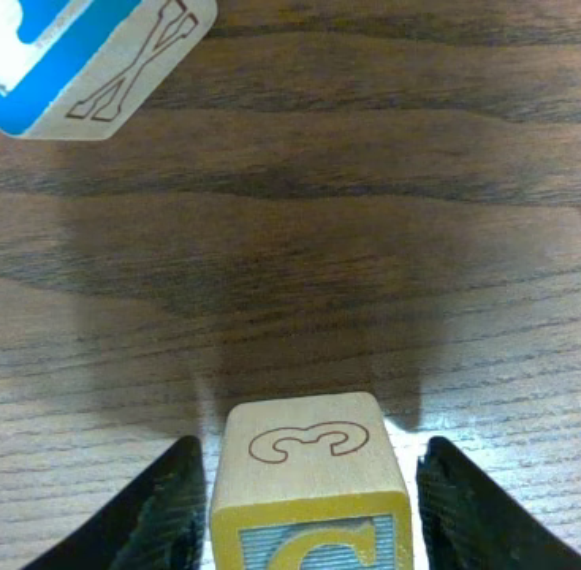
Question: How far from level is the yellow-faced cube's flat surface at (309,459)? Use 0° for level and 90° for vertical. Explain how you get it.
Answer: Normal (right, down, forward): x=-0.11, y=-0.94, z=-0.32
Up: x=0.01, y=0.26, z=-0.97
Result: 86°

